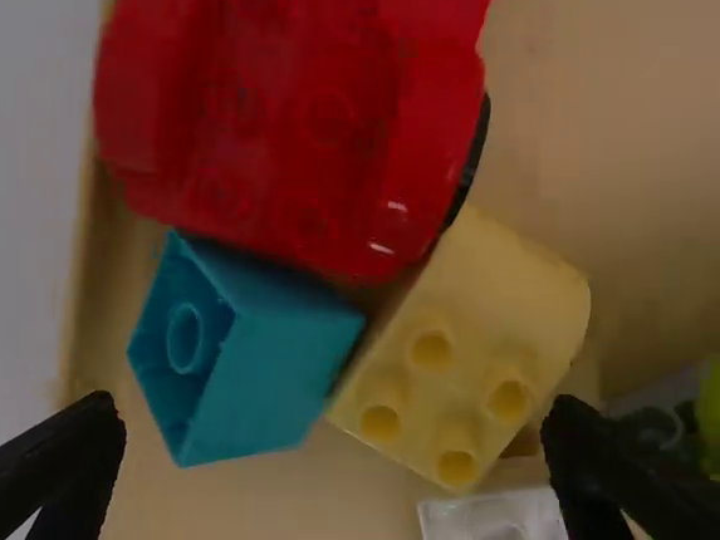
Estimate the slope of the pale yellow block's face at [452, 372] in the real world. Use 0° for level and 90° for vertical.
1 degree
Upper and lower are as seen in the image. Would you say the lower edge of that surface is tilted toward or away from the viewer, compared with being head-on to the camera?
away
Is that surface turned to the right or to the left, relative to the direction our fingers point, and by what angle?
6 degrees left
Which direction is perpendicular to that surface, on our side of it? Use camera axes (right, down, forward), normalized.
[-0.04, 0.27, -0.96]
